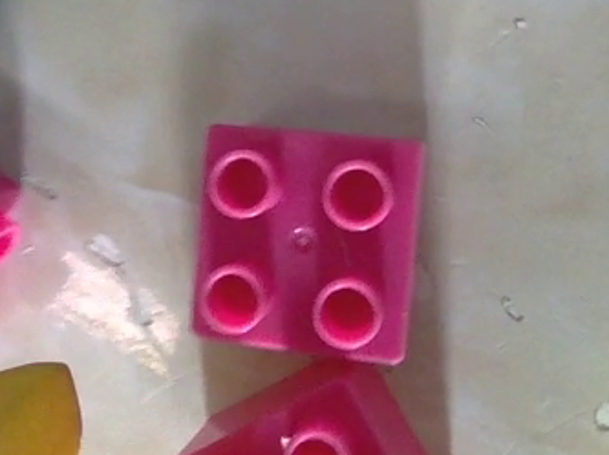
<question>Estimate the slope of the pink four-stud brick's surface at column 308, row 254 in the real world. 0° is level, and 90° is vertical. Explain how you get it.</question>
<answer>Normal (right, down, forward): x=-0.17, y=0.12, z=-0.98
Up: x=-0.22, y=0.13, z=-0.97
Result: 3°</answer>
